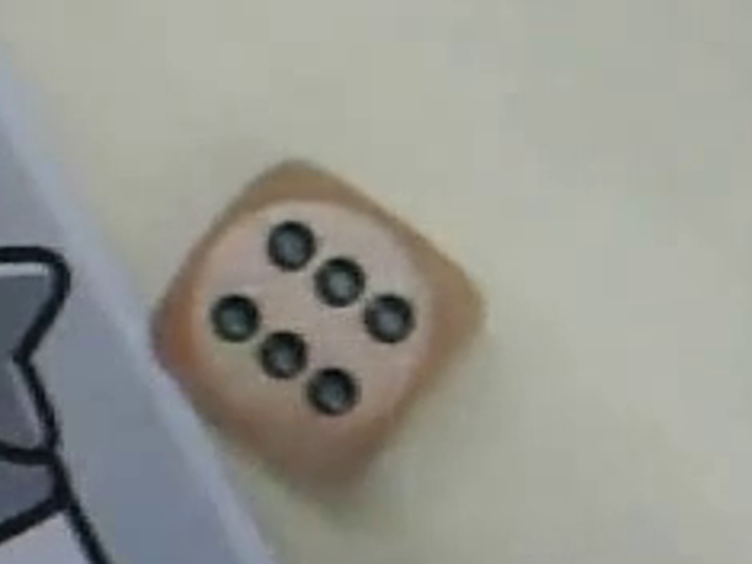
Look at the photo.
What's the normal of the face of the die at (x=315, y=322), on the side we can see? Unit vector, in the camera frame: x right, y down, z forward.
x=0.00, y=-0.10, z=-0.99
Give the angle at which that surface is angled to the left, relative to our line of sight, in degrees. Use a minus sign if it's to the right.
2
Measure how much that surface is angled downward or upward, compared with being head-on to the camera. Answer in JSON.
{"direction": "up", "degrees": 5}
